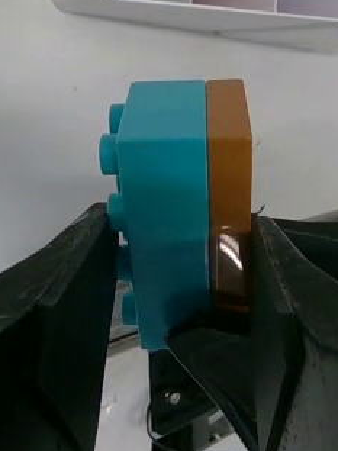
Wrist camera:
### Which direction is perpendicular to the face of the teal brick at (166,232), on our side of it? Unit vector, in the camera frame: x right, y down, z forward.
[0.01, 0.52, -0.85]

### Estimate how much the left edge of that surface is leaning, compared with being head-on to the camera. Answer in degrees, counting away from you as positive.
-1

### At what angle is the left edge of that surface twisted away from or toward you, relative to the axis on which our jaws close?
Toward by 4°.

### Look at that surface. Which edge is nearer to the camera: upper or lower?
Upper.

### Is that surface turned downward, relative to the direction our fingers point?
No.

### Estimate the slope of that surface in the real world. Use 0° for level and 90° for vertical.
41°.

